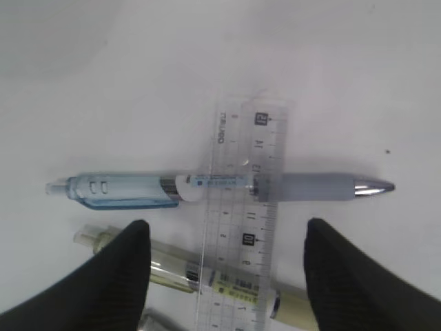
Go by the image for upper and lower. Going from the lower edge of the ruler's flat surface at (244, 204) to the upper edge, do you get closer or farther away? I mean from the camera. closer
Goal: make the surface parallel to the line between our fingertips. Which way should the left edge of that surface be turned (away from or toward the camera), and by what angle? turn it 7 degrees toward the camera
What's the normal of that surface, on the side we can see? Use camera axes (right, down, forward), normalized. (-0.13, 0.13, -0.98)
